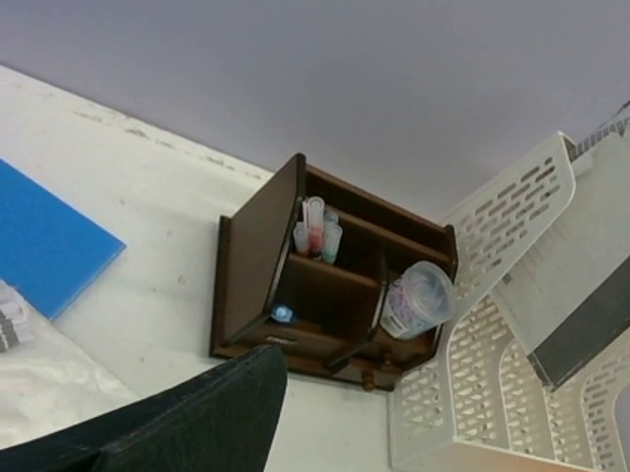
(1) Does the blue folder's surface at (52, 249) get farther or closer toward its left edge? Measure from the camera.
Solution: Closer.
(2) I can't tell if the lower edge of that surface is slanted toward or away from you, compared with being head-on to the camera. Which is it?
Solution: Toward me.
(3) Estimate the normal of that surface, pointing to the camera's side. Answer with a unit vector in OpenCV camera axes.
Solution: x=0.48, y=-0.50, z=-0.72
